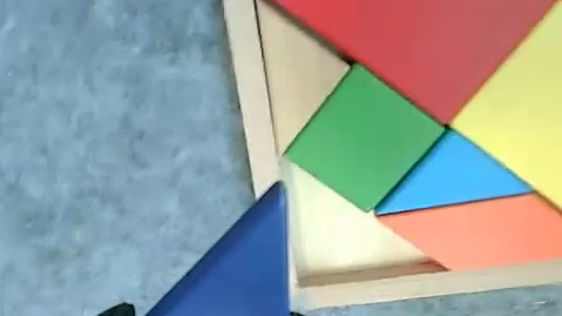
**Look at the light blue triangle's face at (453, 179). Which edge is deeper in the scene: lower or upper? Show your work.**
Normal (right, down, forward): (0.03, 0.30, -0.95)
Result: lower

